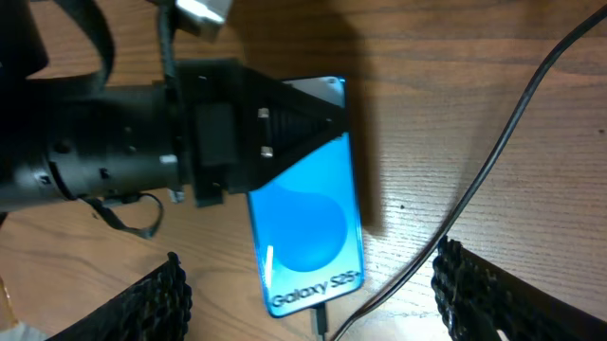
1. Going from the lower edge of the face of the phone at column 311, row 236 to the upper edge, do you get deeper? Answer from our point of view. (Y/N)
N
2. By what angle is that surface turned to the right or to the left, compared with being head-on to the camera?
18° right.
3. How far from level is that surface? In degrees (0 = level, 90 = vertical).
42°.
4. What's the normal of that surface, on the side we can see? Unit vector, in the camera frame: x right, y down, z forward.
x=0.28, y=0.12, z=-0.95
